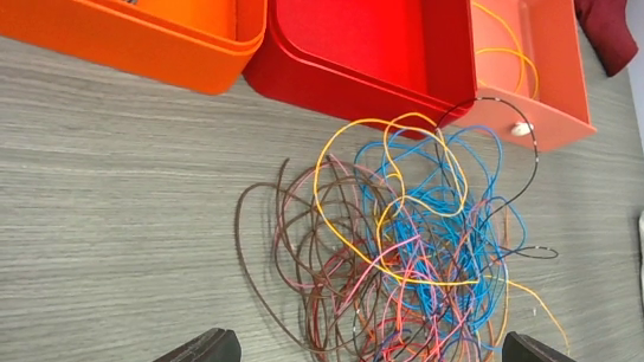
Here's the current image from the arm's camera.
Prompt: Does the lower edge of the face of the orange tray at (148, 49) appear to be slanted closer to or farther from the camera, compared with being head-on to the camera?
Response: Farther.

